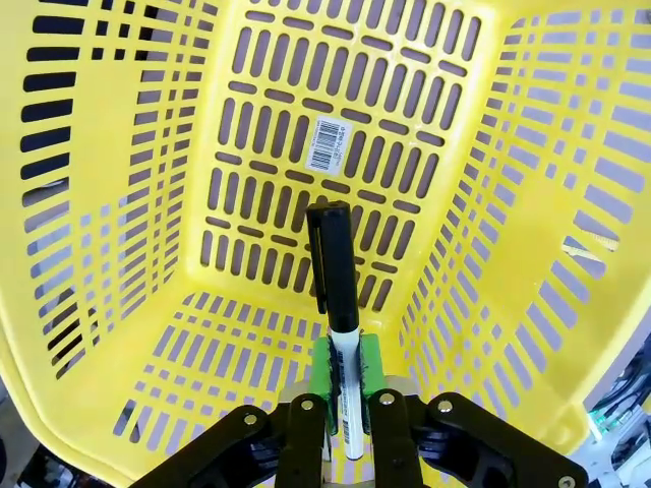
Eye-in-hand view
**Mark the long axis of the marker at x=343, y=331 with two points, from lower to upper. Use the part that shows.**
x=357, y=459 and x=328, y=202

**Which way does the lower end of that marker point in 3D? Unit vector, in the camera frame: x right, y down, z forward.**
x=0.12, y=0.95, z=0.29

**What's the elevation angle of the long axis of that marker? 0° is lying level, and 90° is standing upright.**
7°

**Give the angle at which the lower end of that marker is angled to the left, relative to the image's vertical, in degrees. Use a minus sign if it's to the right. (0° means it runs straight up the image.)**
-6

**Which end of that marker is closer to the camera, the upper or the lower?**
Upper

